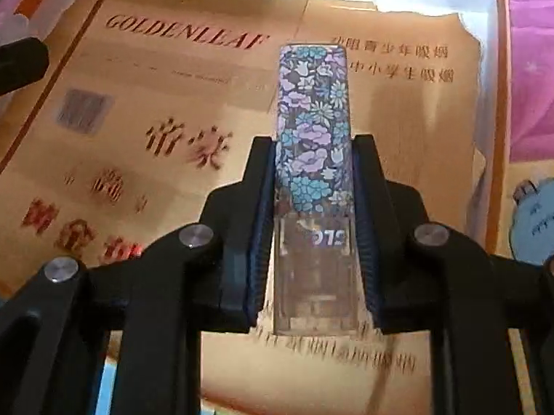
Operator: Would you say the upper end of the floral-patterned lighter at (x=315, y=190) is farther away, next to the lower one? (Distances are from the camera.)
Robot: yes
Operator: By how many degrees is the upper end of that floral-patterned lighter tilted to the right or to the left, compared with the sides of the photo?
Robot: left by 1°
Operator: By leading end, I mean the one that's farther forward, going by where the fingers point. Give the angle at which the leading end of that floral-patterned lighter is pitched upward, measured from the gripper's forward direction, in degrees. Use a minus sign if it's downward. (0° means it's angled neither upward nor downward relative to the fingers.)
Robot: 38
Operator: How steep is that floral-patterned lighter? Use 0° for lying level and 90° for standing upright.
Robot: 1°
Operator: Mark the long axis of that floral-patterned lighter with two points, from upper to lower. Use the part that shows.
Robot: (x=313, y=43) and (x=317, y=335)
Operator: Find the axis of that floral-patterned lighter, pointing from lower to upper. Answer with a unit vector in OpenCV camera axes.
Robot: (0.02, -0.97, 0.26)
